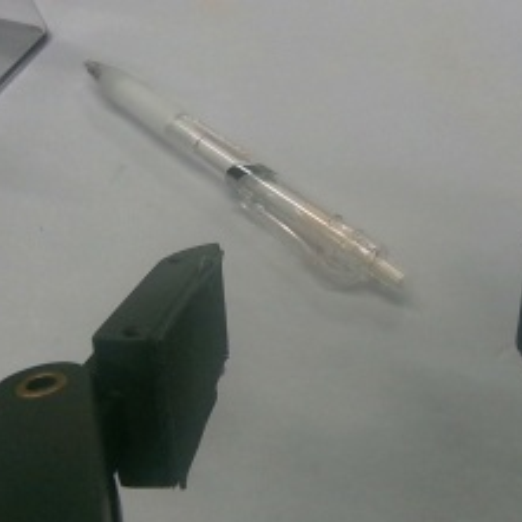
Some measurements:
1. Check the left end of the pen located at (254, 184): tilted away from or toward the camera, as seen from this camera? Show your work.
Ends: left (87, 60); right (397, 291)
Axis, right to left (right, down, forward): [-0.69, -0.57, 0.45]
Result: away
